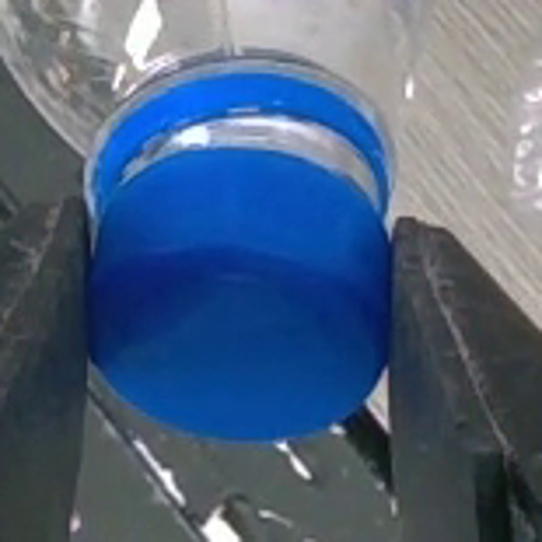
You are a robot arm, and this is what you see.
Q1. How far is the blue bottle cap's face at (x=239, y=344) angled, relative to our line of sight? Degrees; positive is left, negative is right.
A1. 5

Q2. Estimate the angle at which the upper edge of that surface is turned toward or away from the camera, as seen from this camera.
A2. toward the camera by 39 deg

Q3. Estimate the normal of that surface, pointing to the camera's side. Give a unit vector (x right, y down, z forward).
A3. x=-0.05, y=0.59, z=-0.80

